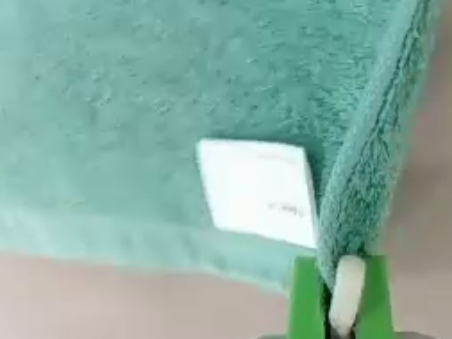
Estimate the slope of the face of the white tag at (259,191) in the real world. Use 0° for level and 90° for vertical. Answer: 6°.
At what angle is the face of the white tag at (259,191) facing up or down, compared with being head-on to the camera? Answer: 31° down.
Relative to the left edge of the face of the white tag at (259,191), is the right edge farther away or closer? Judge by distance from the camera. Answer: Closer.
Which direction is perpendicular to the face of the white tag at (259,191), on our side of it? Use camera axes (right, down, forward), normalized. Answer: [-0.38, 0.46, -0.80]
